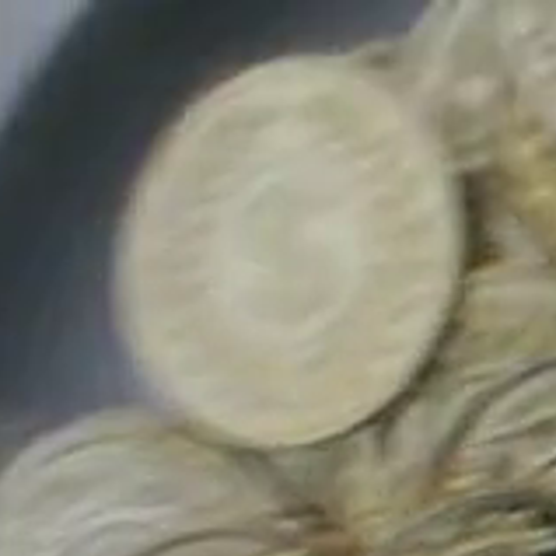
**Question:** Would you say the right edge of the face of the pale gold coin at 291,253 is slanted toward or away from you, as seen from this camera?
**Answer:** Toward

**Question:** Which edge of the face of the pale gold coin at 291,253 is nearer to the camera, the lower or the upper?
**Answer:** Lower

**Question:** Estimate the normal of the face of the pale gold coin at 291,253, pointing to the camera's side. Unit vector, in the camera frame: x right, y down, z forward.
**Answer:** (-0.42, -0.17, -0.89)

